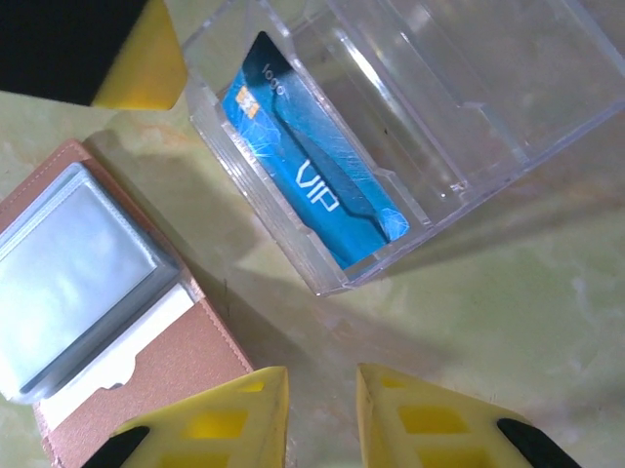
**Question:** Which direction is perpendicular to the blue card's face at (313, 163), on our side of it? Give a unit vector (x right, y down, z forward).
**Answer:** (-0.53, 0.38, -0.76)

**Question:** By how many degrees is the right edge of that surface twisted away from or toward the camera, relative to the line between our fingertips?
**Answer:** 31° toward the camera.

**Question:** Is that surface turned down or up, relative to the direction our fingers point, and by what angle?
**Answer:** 1° down.

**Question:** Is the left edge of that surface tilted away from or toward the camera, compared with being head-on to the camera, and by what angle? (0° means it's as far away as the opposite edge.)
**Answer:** 33° away from the camera.

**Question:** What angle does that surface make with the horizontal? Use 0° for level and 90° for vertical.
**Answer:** 36°.

